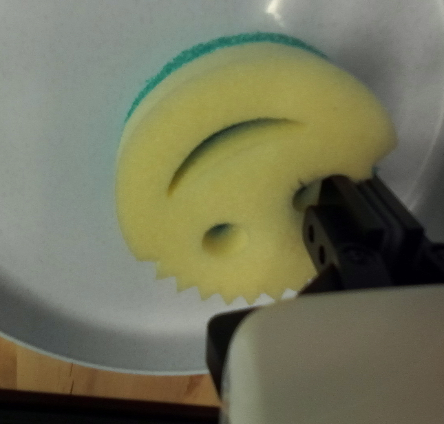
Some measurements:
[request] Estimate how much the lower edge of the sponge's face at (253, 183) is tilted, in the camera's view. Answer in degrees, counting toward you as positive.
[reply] -29
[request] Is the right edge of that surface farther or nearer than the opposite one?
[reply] Farther
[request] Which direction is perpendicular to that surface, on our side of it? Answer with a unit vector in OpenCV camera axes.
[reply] x=0.12, y=0.53, z=-0.84
